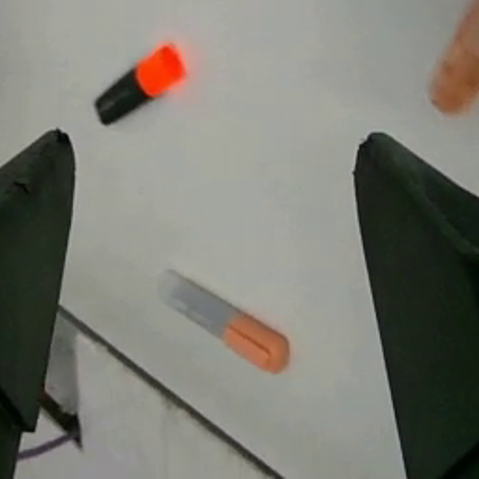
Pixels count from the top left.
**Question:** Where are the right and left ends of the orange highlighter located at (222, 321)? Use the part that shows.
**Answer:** (287, 363) and (160, 280)

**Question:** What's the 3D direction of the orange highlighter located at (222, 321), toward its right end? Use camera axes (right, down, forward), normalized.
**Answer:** x=0.68, y=0.34, z=-0.64

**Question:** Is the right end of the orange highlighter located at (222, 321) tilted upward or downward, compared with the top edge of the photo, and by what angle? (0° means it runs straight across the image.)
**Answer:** 33° downward

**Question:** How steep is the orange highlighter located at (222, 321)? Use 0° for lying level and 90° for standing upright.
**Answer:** 2°

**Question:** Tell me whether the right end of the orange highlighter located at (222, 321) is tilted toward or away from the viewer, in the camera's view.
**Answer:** toward the viewer

